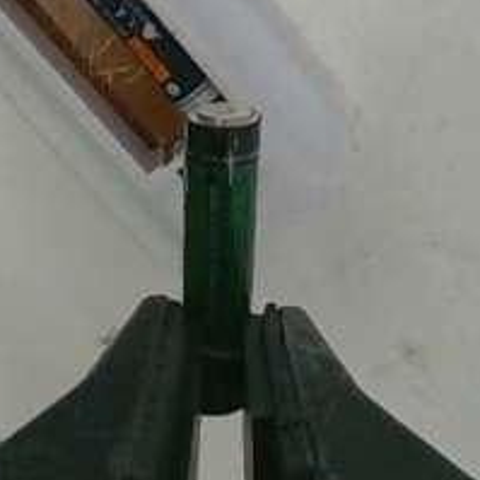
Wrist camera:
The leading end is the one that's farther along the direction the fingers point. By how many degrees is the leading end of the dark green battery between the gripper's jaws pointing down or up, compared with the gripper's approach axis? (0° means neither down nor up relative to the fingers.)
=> 58 degrees up.
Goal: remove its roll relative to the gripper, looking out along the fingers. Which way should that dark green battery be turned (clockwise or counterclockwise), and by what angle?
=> Turn it 1 degree counterclockwise.
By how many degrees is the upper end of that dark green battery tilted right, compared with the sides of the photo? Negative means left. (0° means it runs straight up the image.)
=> 1
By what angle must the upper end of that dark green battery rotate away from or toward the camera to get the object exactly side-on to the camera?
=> Turn it 22 degrees away from the camera.
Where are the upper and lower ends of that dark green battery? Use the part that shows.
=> (221, 102) and (215, 413)
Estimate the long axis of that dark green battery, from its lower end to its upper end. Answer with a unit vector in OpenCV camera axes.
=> x=0.02, y=-0.94, z=-0.35
